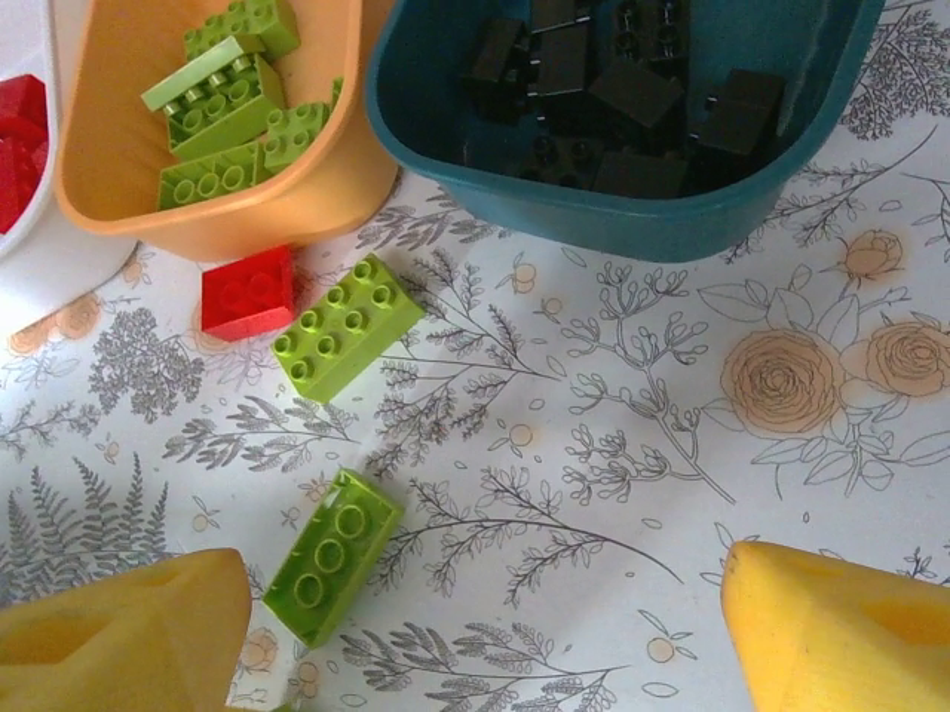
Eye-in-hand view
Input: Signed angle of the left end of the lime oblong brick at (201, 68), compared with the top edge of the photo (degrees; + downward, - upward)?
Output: 33
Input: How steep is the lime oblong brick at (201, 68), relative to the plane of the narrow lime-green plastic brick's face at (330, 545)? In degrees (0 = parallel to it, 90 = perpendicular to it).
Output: 1°.
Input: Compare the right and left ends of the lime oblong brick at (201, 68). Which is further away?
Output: The left end.
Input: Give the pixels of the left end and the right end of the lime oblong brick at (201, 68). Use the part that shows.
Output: (146, 105) and (256, 33)
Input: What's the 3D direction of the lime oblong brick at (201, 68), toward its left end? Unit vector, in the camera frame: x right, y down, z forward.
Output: [-0.89, 0.40, 0.22]
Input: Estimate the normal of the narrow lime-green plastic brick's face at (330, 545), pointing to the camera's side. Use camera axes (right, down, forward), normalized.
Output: [-0.32, -0.26, -0.91]
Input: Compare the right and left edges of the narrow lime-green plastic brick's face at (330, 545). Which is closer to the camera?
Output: The right edge.
